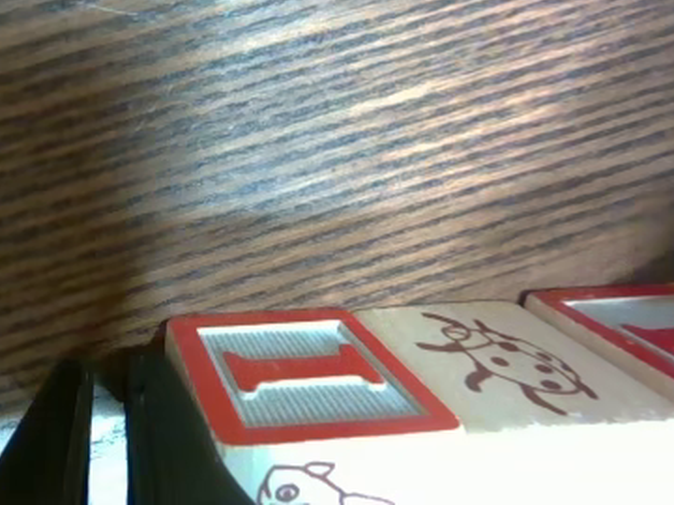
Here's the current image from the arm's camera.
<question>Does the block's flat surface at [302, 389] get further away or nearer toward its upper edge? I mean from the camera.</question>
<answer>further away</answer>
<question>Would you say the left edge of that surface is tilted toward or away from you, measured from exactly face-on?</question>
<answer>toward me</answer>
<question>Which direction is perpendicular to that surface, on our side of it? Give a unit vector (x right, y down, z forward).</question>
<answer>x=0.12, y=-0.90, z=-0.41</answer>
